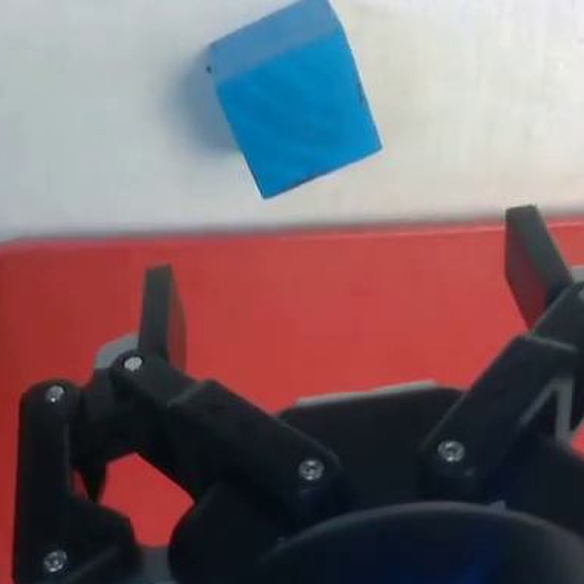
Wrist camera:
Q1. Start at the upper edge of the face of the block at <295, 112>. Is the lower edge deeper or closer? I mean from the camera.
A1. deeper

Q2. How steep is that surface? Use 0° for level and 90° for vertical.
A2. 2°

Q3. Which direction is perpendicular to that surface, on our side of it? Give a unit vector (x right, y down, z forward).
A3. [0.08, 0.47, -0.88]

